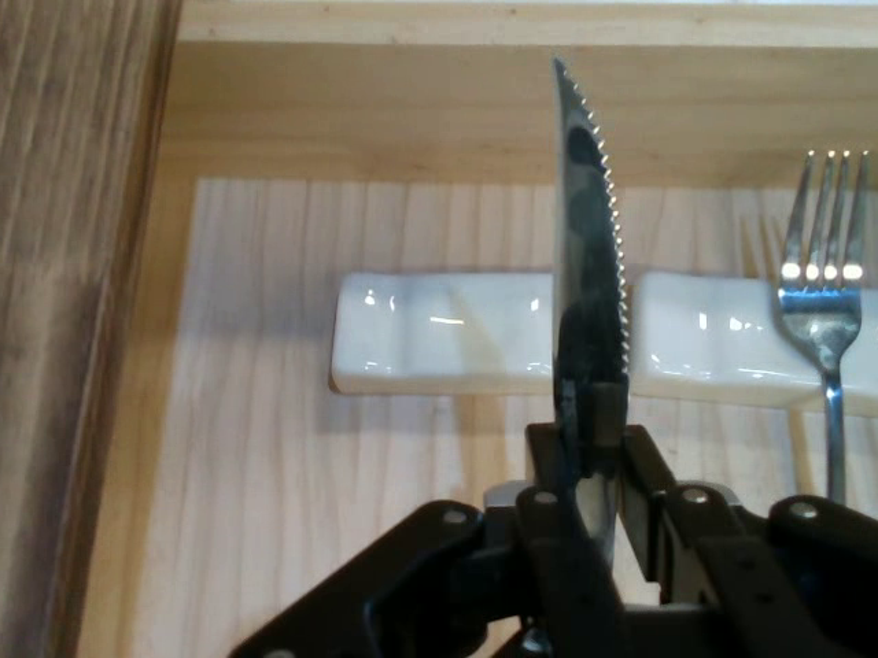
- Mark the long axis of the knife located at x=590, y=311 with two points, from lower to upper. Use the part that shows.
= x=598, y=562 and x=583, y=57
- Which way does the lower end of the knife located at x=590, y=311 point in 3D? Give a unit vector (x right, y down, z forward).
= [0.07, 0.98, 0.21]
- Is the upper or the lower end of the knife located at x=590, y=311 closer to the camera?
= the upper end
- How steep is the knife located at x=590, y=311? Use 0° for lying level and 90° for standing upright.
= 29°
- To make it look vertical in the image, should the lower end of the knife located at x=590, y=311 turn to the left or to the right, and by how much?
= turn it to the left by 2°
